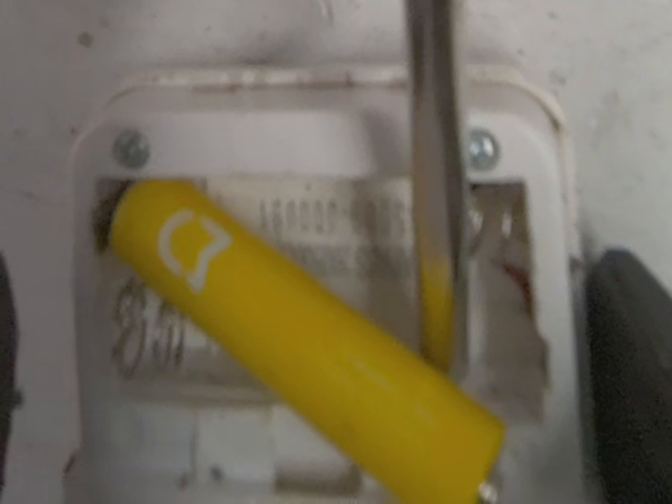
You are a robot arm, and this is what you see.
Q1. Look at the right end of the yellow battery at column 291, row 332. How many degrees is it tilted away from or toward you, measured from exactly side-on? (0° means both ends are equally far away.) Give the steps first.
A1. Ends: right column 487, row 484; left column 120, row 198
Axis, left to right (right, down, forward): [0.85, 0.51, -0.12]
Result: toward me by 7 degrees

